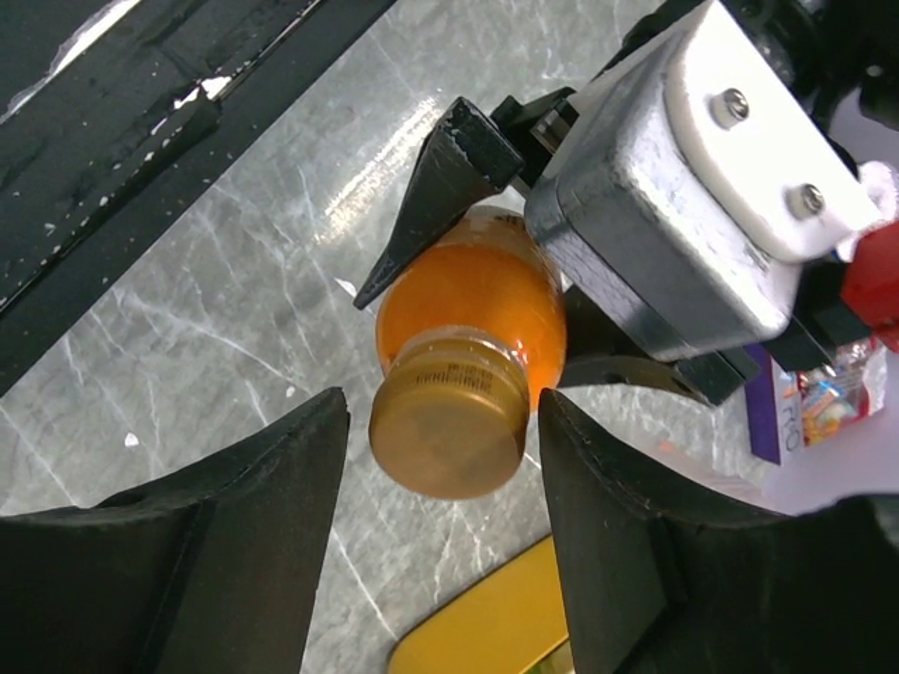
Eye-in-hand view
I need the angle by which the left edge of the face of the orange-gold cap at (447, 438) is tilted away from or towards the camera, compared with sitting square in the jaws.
Away by 5 deg

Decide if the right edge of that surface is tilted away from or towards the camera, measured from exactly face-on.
Towards

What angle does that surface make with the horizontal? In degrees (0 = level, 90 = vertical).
39 deg

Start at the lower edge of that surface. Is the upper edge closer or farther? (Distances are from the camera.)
Closer

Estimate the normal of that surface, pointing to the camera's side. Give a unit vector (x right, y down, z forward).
[-0.11, 0.52, -0.85]

